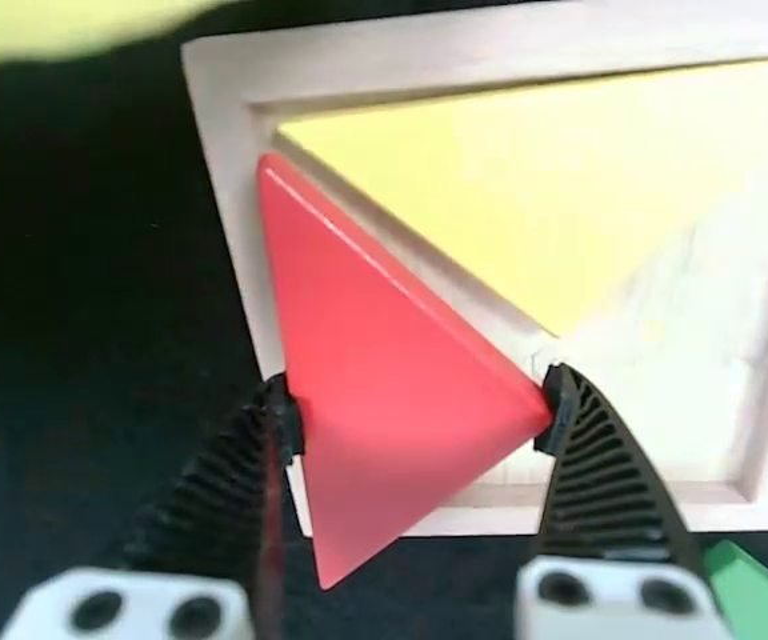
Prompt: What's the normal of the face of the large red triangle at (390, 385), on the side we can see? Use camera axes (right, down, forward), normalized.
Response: (-0.19, 0.44, -0.88)

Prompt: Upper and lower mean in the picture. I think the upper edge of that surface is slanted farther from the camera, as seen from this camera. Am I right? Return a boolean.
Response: False

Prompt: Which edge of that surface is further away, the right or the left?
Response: Left

